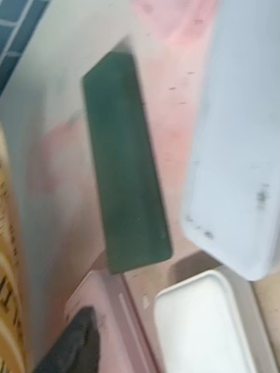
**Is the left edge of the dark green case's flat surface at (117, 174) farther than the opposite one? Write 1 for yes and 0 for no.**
1

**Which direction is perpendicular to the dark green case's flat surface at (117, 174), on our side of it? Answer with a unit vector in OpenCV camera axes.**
[-0.77, 0.06, -0.64]

